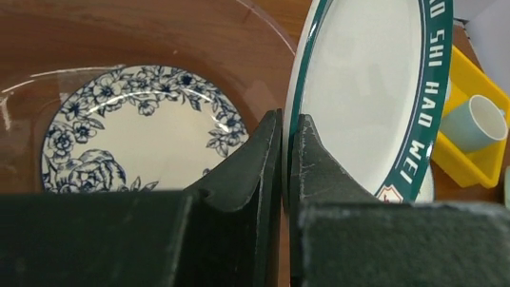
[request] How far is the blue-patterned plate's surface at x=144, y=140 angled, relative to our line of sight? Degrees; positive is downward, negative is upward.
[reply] -20
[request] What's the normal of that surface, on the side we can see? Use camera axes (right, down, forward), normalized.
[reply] (0.35, -0.34, -0.87)
